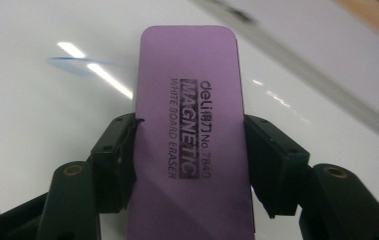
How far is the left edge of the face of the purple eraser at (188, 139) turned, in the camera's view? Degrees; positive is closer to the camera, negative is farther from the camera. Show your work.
Normal (right, down, forward): x=0.07, y=-0.23, z=-0.97
Result: 4
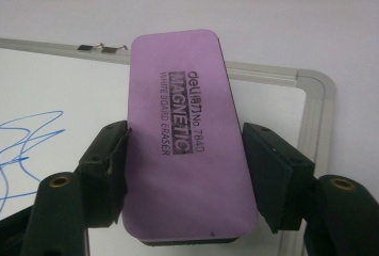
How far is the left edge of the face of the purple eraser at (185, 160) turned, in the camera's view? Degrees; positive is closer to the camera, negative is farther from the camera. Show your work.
Normal (right, down, forward): x=0.02, y=-0.38, z=-0.93
Result: 1
